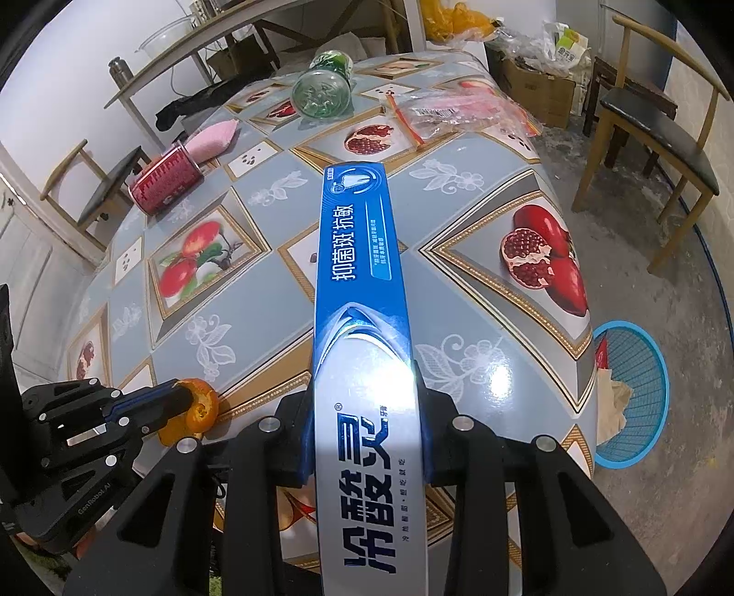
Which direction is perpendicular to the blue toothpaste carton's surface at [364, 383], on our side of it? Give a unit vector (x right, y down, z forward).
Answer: [-0.10, -0.50, -0.86]
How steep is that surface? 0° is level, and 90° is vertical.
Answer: 7 degrees
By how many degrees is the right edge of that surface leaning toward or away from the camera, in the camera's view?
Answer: toward by 7 degrees
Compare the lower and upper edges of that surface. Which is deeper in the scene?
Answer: upper
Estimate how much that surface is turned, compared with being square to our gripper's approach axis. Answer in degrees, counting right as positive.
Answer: -9
